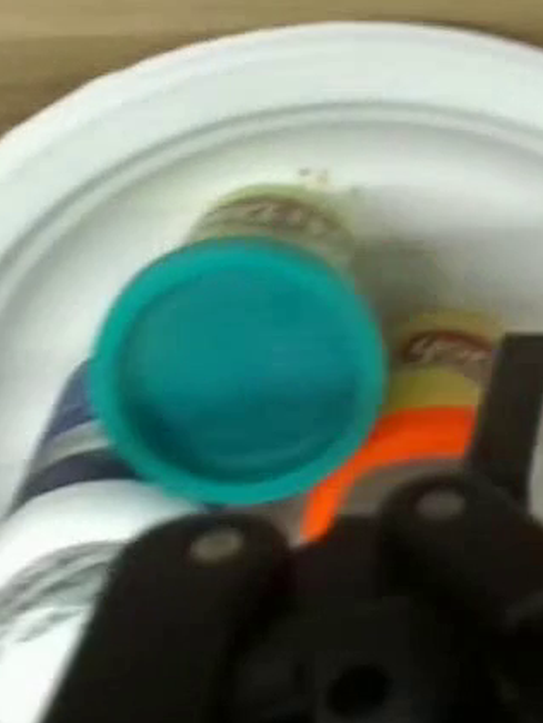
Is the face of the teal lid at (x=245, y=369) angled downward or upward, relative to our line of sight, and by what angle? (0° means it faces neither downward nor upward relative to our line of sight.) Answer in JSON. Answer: {"direction": "down", "degrees": 27}
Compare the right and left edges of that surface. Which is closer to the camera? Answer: right
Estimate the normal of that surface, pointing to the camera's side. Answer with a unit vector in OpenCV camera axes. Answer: (-0.11, 0.45, -0.89)
